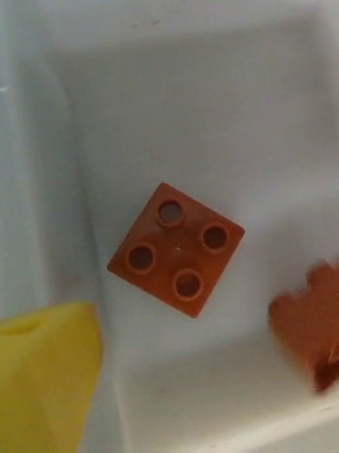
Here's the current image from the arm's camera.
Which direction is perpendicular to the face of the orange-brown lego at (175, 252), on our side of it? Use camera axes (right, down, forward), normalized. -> (-0.01, -0.19, -0.98)
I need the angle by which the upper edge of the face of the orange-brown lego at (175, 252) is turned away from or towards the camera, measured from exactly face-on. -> 8 deg away.
